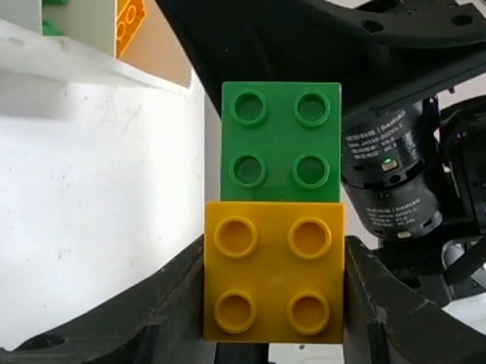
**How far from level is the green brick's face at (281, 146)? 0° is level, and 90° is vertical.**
85 degrees

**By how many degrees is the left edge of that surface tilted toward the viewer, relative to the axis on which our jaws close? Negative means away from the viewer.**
2

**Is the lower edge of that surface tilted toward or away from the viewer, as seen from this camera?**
toward

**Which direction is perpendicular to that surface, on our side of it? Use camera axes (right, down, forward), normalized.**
[-0.09, -0.07, -0.99]

